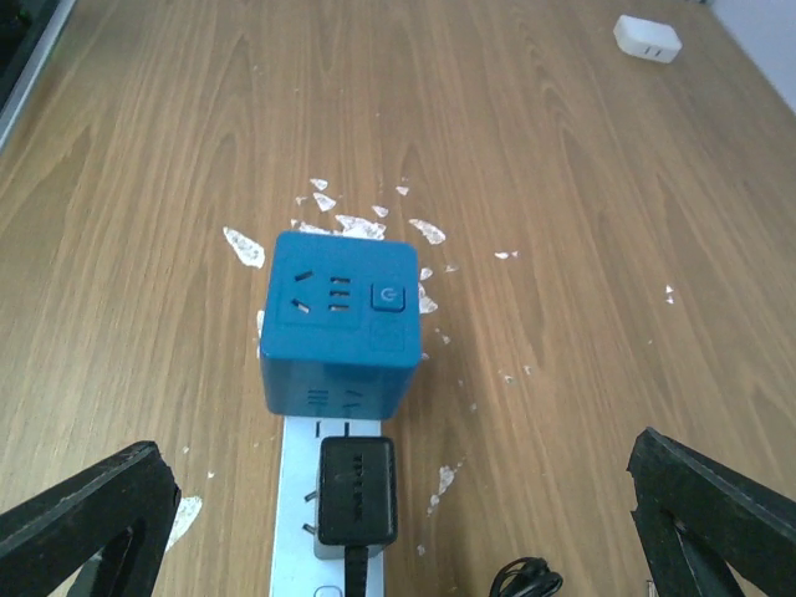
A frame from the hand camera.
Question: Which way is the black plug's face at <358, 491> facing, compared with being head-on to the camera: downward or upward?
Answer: Up.

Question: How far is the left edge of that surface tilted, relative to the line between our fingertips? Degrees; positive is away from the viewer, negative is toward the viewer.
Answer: -9

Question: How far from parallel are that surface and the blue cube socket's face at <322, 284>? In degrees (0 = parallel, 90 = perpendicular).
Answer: 2°.

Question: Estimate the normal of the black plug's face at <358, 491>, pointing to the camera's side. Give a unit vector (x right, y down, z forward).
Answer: x=0.15, y=-0.52, z=-0.84

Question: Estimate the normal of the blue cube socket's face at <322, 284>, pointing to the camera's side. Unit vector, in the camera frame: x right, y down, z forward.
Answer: x=0.17, y=-0.53, z=-0.83

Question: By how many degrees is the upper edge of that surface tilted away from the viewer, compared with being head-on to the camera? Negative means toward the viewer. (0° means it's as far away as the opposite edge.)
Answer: 33

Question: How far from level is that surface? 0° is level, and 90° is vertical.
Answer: 1°.

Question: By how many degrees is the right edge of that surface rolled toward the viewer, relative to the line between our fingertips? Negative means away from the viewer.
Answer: -11

